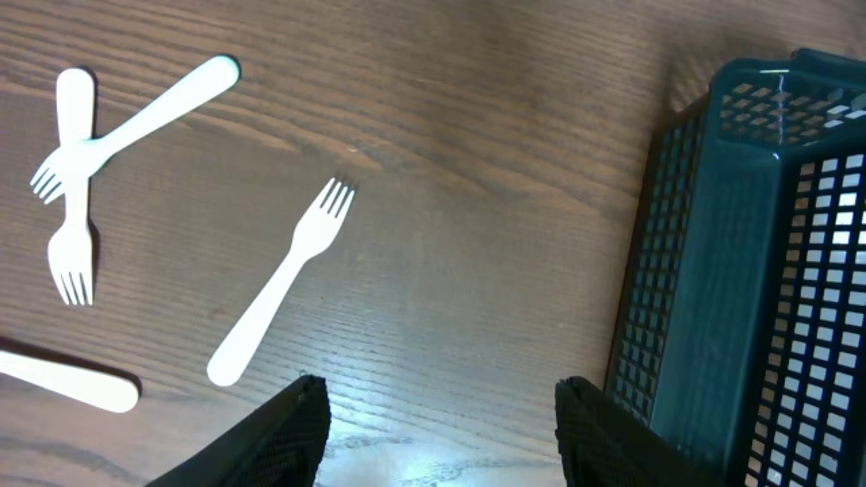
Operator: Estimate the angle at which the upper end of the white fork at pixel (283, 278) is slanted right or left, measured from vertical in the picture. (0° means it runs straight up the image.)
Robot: 34 deg right.
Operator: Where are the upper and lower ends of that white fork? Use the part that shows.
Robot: (346, 184) and (214, 383)
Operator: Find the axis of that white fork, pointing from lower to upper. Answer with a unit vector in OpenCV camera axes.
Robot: [0.55, -0.84, 0.03]
